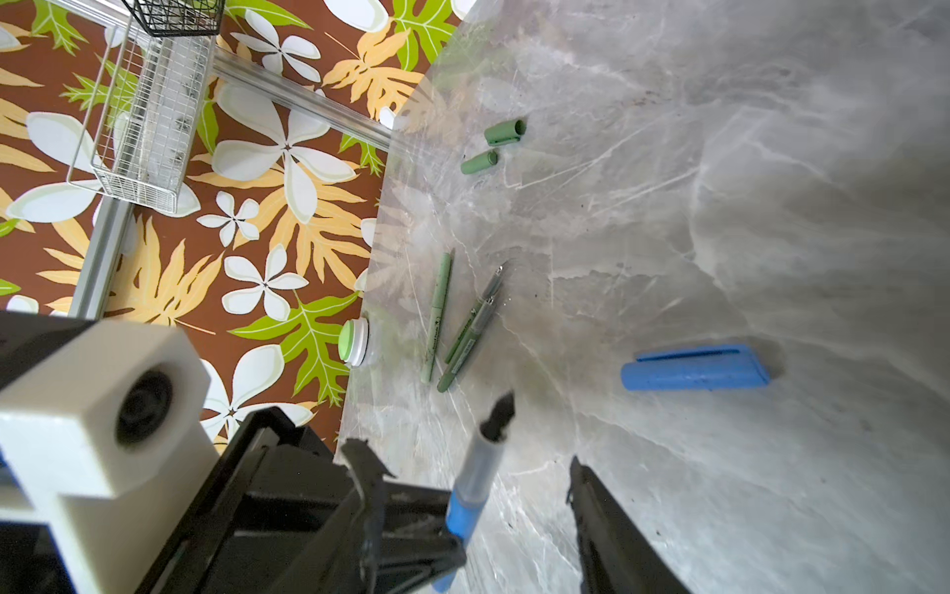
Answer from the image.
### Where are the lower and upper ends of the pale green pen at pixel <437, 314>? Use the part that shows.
<425, 383> and <448, 247>

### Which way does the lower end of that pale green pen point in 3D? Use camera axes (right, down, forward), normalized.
[-0.17, 0.98, 0.00]

